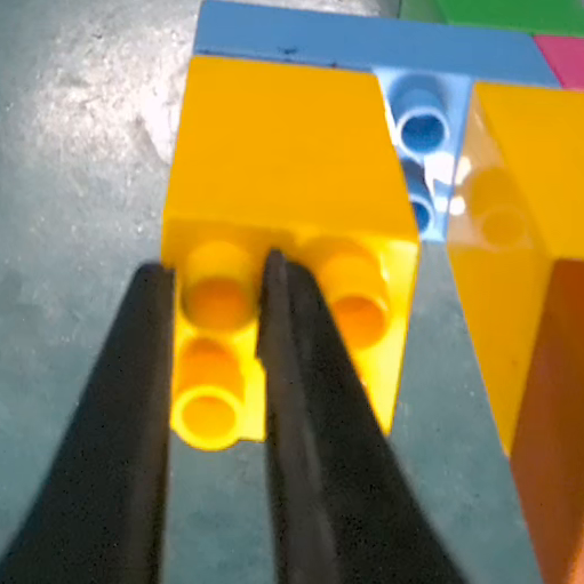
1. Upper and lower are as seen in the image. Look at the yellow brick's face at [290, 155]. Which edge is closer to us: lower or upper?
lower
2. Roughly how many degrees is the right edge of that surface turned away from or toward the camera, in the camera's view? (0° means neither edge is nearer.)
8° away
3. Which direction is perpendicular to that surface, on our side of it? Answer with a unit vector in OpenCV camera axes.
(0.08, -0.72, -0.69)
